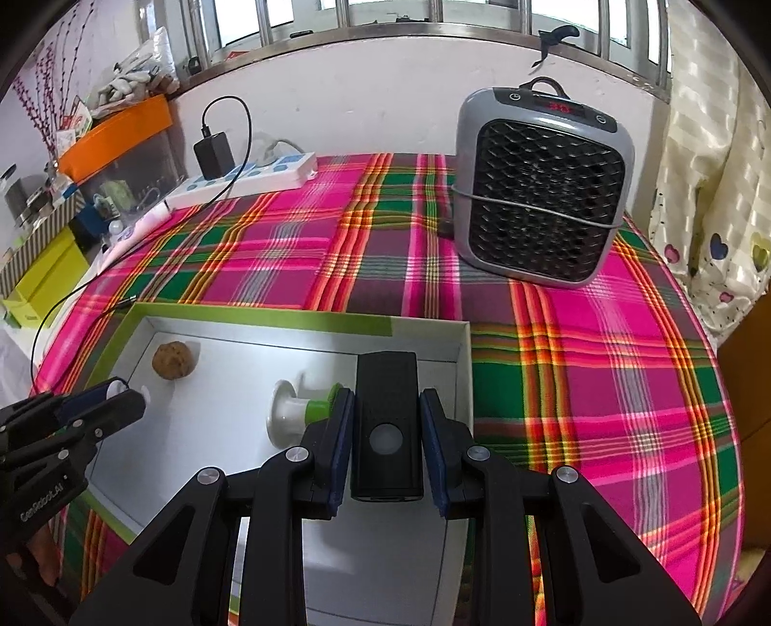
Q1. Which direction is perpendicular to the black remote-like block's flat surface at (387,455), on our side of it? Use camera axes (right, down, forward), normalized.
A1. (-0.05, -0.56, -0.83)

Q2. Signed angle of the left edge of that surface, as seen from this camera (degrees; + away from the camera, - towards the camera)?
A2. 3

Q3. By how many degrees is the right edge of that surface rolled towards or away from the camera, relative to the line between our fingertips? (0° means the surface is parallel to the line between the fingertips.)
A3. 3 degrees towards

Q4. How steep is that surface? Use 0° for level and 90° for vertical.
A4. 7 degrees

